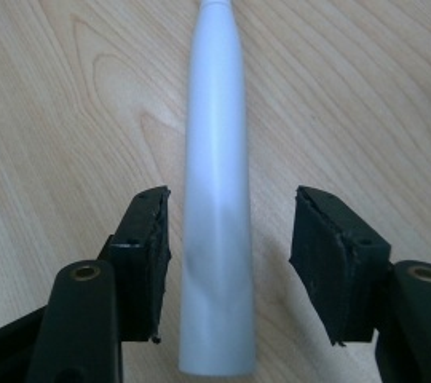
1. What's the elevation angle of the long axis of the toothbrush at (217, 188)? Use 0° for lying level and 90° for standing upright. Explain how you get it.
Ends: lower (216, 375); upper (217, 0)
Axis, upper to lower (right, down, forward): x=-0.01, y=0.96, z=-0.29
Up: x=-0.05, y=-0.31, z=-0.95
Result: 1 degree
